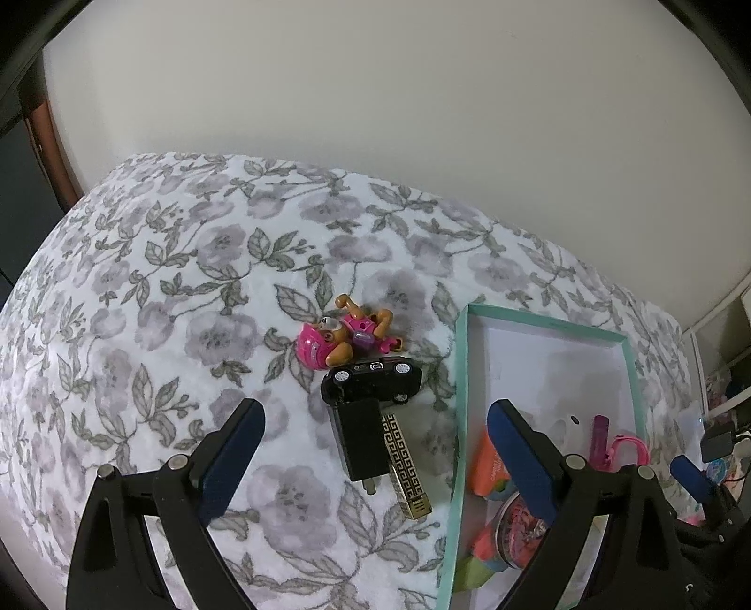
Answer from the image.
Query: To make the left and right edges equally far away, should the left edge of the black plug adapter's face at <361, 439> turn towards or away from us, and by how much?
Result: turn it 10 degrees away from us
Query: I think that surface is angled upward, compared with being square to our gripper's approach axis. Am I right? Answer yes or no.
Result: yes
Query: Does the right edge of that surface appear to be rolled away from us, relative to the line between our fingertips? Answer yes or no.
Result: yes
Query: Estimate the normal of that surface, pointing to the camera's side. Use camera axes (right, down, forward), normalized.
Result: [0.22, -0.29, -0.93]
